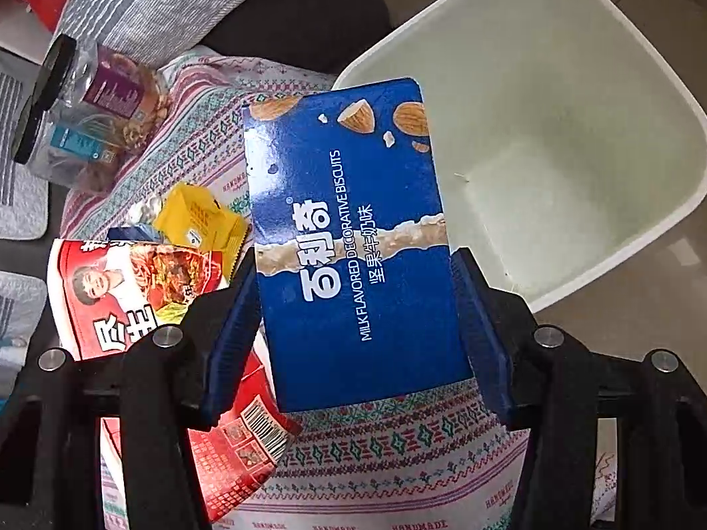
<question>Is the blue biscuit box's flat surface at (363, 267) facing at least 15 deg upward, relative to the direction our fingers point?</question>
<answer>yep</answer>
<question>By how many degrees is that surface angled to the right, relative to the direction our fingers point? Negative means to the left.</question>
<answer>3</answer>
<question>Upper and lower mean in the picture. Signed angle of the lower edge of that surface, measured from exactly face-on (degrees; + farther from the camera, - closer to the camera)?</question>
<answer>3</answer>
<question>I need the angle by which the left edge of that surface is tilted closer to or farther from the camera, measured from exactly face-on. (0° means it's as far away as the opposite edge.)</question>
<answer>closer by 3 deg</answer>
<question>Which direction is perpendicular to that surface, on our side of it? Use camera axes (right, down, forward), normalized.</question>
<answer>x=0.03, y=0.05, z=-1.00</answer>
